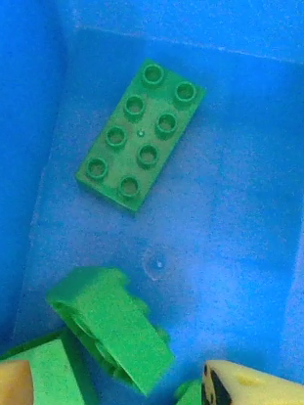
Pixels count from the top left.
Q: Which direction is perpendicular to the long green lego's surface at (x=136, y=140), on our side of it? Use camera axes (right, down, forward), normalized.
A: [0.09, -0.15, -0.98]
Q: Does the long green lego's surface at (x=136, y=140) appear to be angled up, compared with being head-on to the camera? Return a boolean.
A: True
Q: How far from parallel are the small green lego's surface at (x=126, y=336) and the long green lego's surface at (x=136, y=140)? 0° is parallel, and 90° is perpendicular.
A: 15 degrees
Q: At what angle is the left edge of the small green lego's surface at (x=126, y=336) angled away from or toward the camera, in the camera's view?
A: Toward the camera by 14 degrees
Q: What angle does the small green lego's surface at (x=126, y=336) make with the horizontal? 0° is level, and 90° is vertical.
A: 15 degrees
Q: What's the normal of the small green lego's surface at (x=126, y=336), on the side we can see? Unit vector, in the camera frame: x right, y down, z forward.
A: [0.30, -0.27, -0.91]
